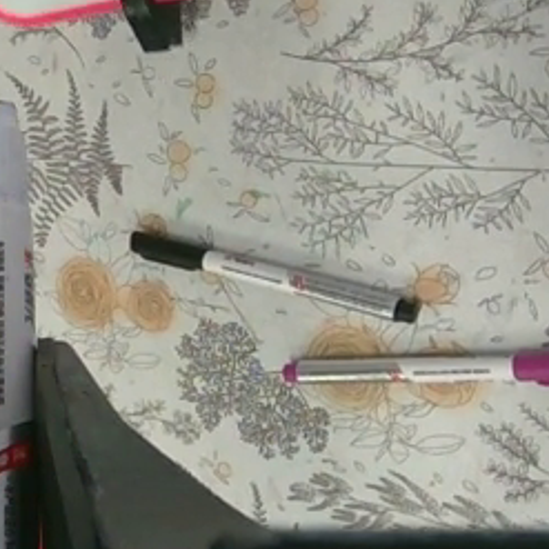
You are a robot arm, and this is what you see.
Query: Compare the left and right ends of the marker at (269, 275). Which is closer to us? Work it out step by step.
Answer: Ends: left (130, 242); right (418, 311)
Axis, right to left (right, down, forward): (-0.90, -0.22, 0.37)
Result: The right end
